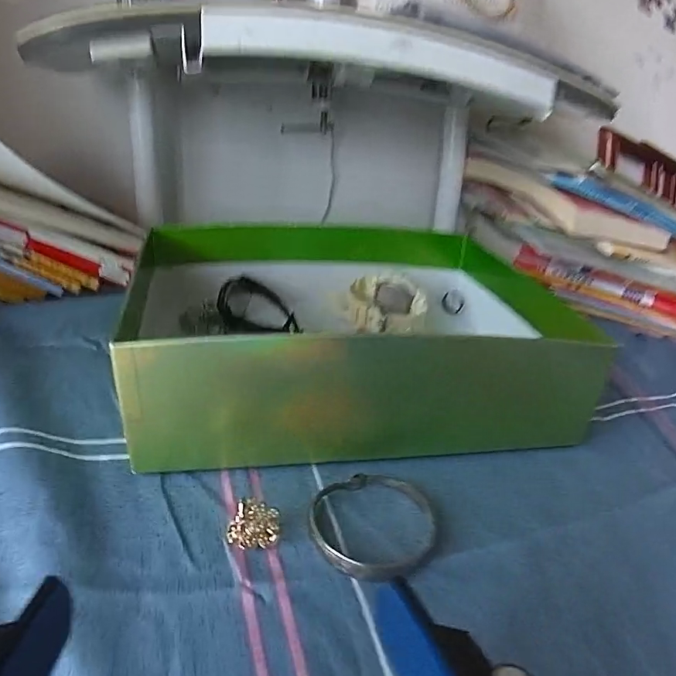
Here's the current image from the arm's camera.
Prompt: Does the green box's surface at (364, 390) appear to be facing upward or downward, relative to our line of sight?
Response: downward

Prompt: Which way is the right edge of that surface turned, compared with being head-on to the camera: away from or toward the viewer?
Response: away from the viewer

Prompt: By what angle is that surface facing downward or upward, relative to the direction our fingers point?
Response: downward by 26 degrees

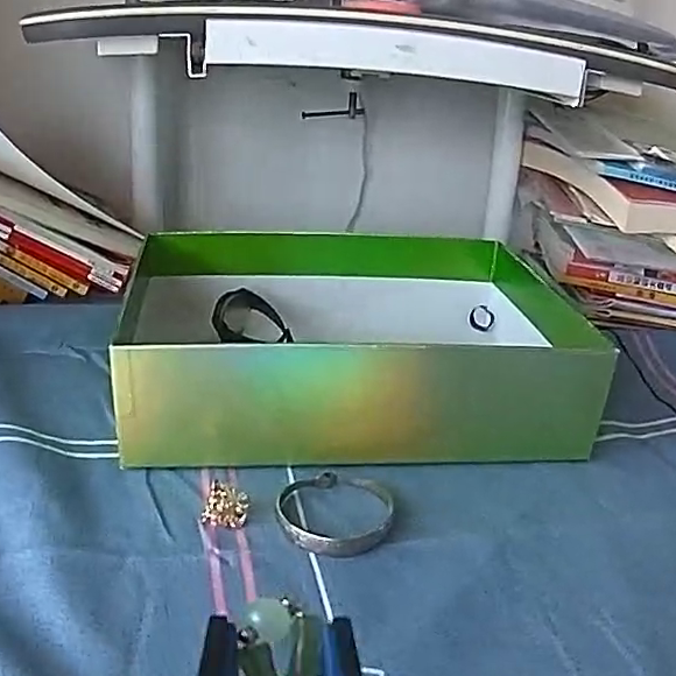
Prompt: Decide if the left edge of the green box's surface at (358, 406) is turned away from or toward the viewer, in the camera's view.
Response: toward the viewer

